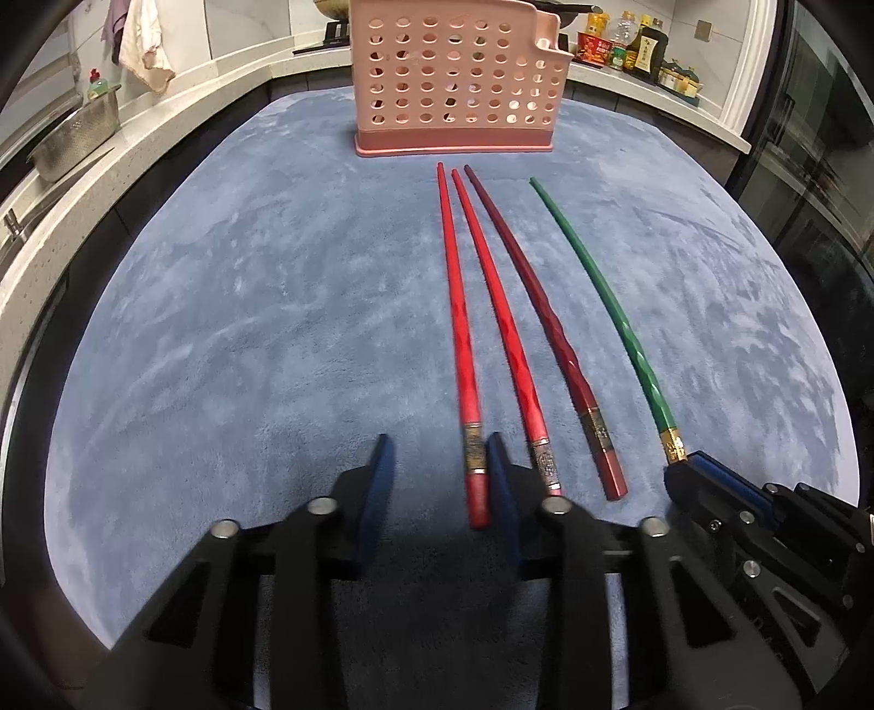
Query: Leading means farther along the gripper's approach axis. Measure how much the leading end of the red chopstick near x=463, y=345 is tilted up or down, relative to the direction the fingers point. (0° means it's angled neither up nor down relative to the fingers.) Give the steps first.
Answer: Ends: upper x=439, y=162; lower x=481, y=528
Axis, lower to upper (right, down, forward): (-0.06, -0.86, 0.51)
Fingers: (-0.01, -0.27, 0.96)
Result: 44° up
